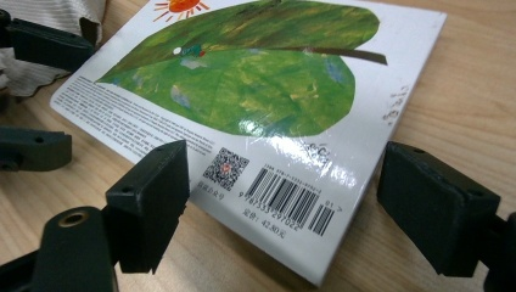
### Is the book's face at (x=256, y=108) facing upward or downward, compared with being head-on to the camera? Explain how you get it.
Normal (right, down, forward): (-0.23, -0.46, -0.86)
Result: upward

